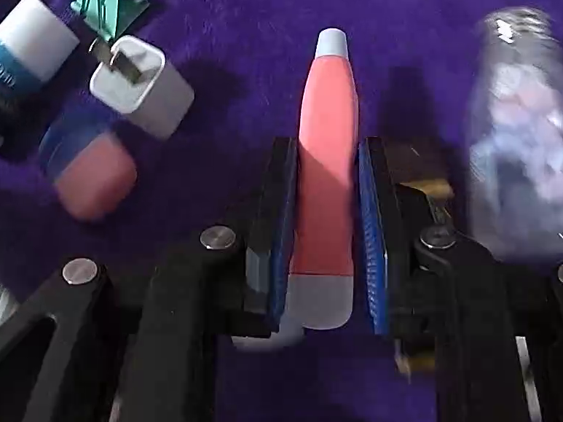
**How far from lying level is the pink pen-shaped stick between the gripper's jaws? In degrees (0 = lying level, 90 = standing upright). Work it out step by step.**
Ends: lower x=321, y=330; upper x=330, y=28
Axis, upper to lower (right, down, forward): x=-0.06, y=0.98, z=-0.19
Up: x=-0.23, y=-0.17, z=-0.96
Result: 1 deg

